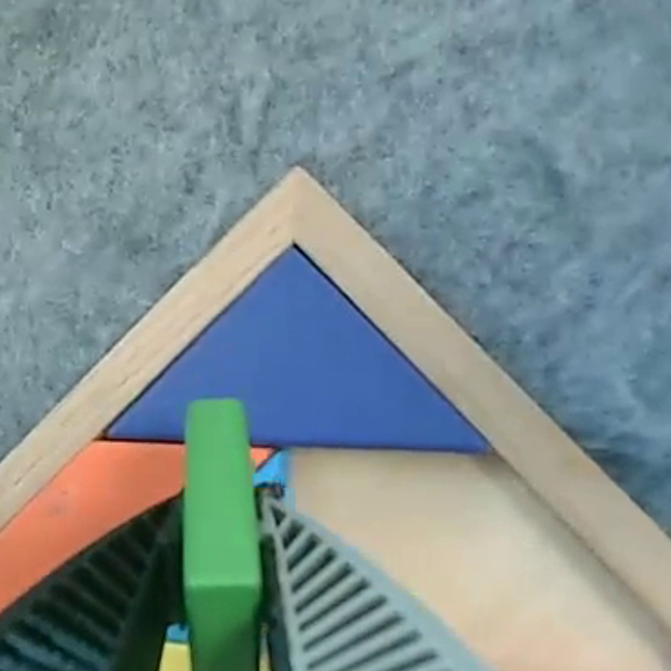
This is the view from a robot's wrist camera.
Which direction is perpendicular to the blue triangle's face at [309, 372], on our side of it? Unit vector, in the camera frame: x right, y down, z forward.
x=-0.14, y=-0.14, z=-0.98
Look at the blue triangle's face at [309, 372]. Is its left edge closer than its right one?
No
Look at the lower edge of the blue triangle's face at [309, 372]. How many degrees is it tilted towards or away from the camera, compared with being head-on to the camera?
6 deg towards
